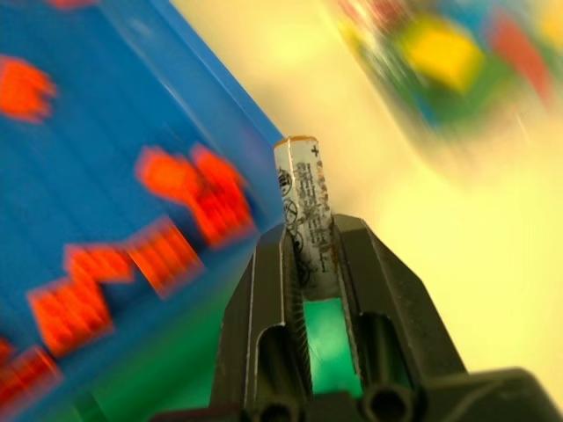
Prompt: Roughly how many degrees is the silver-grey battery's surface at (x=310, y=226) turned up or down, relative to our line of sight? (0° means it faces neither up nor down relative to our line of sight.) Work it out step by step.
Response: Normal (right, down, forward): x=-0.05, y=-0.18, z=-0.98
Result: 8 degrees up.

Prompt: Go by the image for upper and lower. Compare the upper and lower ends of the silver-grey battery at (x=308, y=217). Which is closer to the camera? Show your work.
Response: Ends: upper (x=292, y=136); lower (x=323, y=299)
Axis, lower to upper (right, down, forward): x=-0.17, y=-0.97, z=0.20
Result: The lower end.

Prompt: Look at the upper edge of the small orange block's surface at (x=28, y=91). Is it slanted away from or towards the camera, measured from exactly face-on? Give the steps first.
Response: Normal (right, down, forward): x=0.33, y=-0.21, z=-0.92
Result: Away from the camera.

